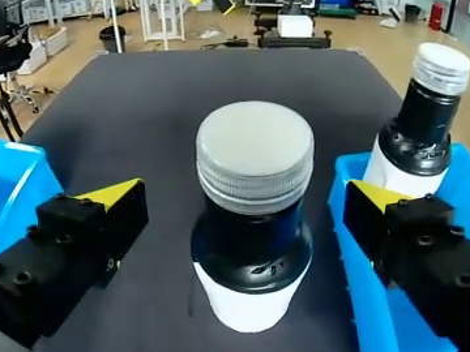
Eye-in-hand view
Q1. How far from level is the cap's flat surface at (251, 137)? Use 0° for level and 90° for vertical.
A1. 8 degrees

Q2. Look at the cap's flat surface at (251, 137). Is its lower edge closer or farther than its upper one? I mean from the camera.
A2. closer

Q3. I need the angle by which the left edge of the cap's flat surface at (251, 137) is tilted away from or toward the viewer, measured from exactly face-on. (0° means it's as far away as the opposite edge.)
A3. 1 degree away

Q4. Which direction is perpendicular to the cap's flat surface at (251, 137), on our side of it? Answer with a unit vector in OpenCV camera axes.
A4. x=-0.06, y=-0.56, z=-0.83

